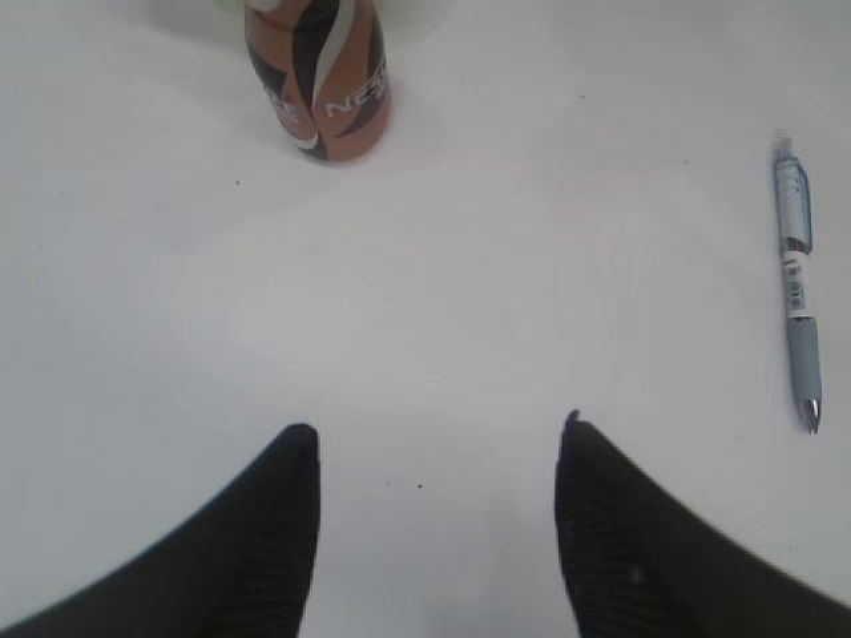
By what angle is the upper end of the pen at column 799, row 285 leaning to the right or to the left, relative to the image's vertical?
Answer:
Left by 4°.
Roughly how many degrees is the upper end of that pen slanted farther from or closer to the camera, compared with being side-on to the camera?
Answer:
Farther by 12°.
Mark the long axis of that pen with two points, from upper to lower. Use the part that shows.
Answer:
column 788, row 137 and column 809, row 433
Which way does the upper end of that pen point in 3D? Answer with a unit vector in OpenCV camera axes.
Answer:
[0.04, -0.99, 0.16]
